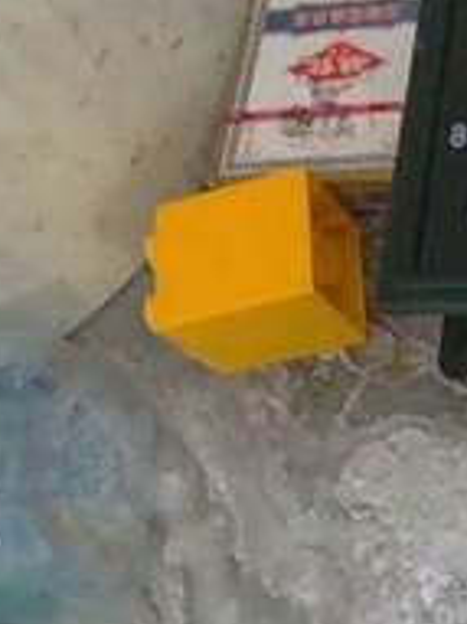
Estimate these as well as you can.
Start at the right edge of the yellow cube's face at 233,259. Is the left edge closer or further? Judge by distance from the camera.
Further
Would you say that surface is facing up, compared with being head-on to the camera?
Yes
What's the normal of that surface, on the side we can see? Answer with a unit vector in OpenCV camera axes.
(-0.48, -0.33, -0.82)
